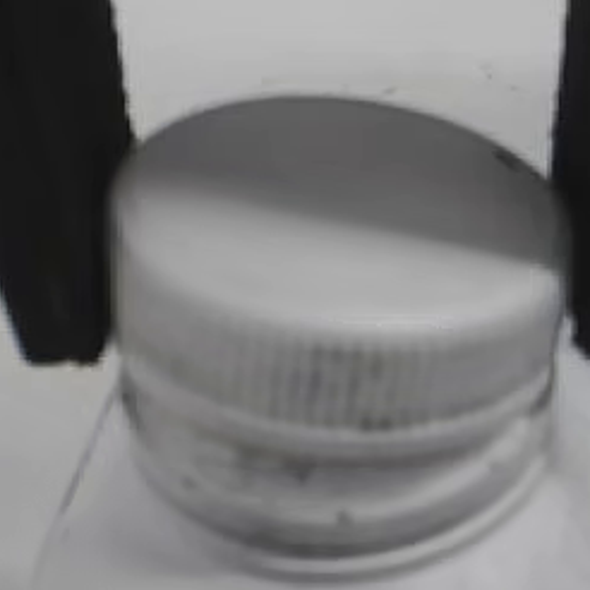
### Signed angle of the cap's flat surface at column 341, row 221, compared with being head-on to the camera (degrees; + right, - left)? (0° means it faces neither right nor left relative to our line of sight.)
5

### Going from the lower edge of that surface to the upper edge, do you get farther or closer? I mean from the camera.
Farther.

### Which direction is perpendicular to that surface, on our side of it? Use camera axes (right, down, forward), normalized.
(0.03, -0.74, -0.67)

